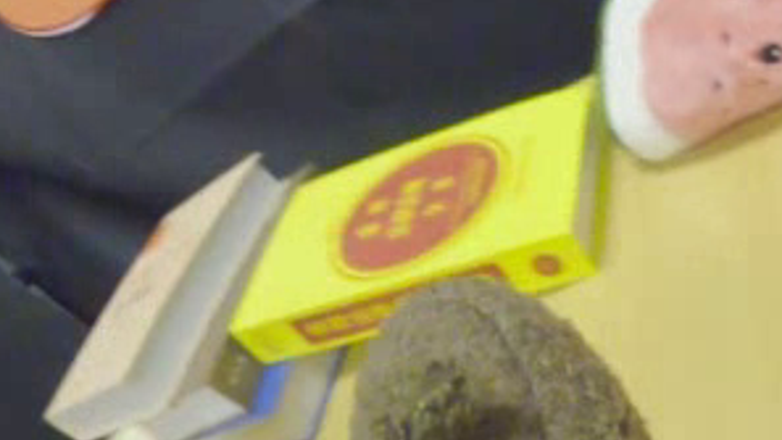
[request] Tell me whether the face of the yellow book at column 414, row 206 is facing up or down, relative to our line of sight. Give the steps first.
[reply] Normal (right, down, forward): x=-0.53, y=-0.67, z=-0.52
Result: Up
